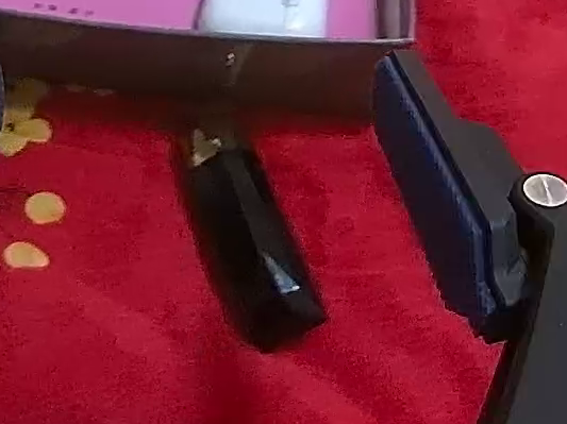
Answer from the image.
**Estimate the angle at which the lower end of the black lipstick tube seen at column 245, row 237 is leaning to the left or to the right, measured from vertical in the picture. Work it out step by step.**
Ends: lower column 292, row 344; upper column 200, row 129
Result: to the right by 23 degrees

